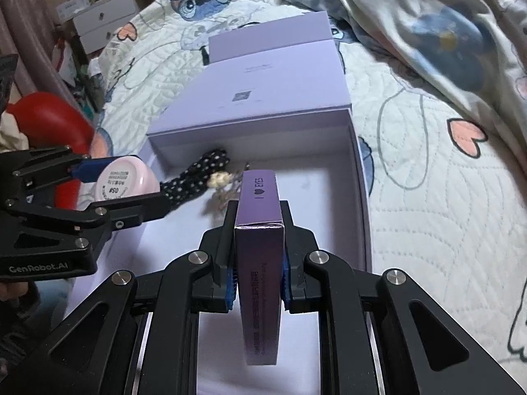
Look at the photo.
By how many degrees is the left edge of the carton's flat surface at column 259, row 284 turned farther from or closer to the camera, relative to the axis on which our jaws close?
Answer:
2 degrees farther from the camera
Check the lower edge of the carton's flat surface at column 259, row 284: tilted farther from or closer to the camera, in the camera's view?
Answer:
farther from the camera
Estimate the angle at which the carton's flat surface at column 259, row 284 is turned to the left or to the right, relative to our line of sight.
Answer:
2 degrees to the left
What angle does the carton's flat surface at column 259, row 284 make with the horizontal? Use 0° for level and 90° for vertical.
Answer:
57 degrees
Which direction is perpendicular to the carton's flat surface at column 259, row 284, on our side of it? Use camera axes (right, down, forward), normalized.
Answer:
x=-0.01, y=0.45, z=-0.89
